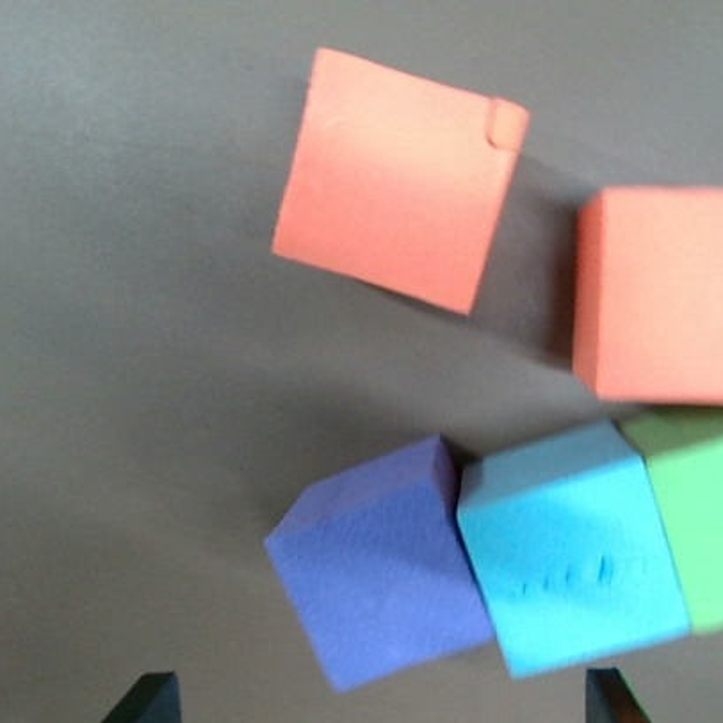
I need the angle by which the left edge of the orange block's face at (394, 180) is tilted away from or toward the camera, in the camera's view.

Away by 10°.

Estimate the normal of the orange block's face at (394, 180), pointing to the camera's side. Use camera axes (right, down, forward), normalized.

[-0.21, 0.11, -0.97]

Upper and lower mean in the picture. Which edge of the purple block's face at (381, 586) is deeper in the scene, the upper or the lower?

Lower.

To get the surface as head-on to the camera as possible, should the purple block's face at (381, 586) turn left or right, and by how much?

Turn it right by 11°.

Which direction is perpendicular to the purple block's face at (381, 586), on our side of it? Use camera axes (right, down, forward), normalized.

[-0.20, 0.11, -0.97]

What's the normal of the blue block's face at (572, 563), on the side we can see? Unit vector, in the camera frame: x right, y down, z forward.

[-0.23, 0.11, -0.97]

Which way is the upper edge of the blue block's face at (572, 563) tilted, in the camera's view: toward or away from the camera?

Toward.

